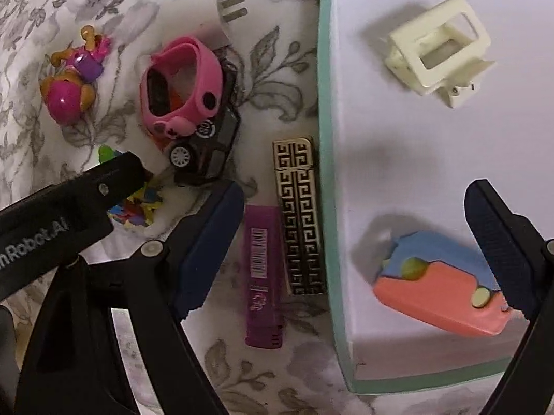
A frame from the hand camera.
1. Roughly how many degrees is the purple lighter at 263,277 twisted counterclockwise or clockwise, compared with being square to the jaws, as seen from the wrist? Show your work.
Ends: upper 263,206; lower 266,348
Axis, lower to upper (right, down, forward): x=0.03, y=-1.00, z=0.00
Fingers: x=0.21, y=-0.57, z=0.80
Result: Counterclockwise by 1 deg
